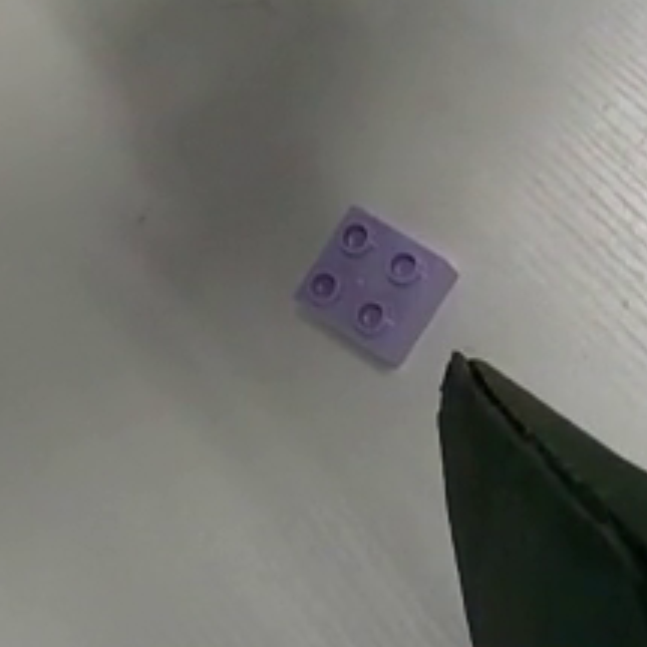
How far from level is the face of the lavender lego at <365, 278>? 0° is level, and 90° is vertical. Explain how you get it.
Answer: Normal (right, down, forward): [-0.34, -0.17, -0.93]
Up: [-0.30, -0.18, -0.94]
Result: 3°
